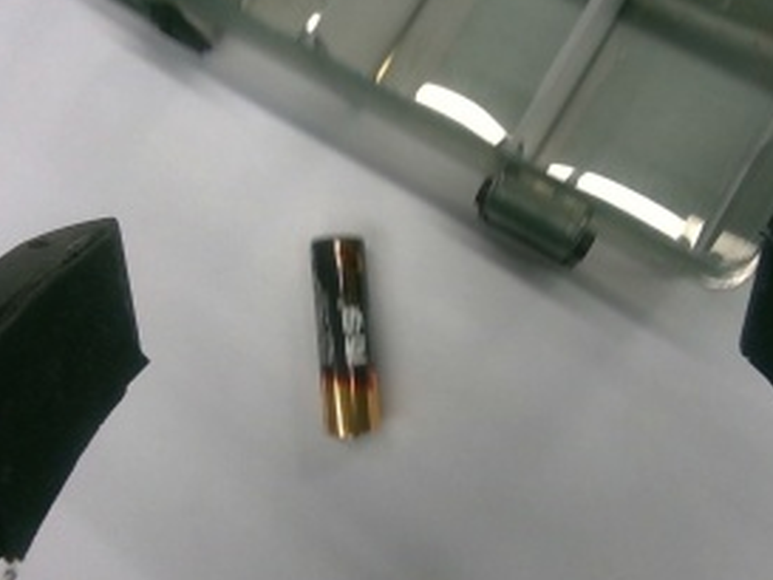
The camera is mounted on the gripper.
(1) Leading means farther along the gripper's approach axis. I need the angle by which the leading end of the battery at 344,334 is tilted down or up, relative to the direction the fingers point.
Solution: up by 67°
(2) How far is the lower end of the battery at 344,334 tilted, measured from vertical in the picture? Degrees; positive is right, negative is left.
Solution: 4
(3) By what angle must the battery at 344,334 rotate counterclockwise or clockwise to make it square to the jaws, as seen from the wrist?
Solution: turn it clockwise by 6°
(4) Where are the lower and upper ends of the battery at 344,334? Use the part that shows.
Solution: 352,437 and 336,235
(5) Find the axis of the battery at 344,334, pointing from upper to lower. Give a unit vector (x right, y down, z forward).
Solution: [0.08, 1.00, -0.03]
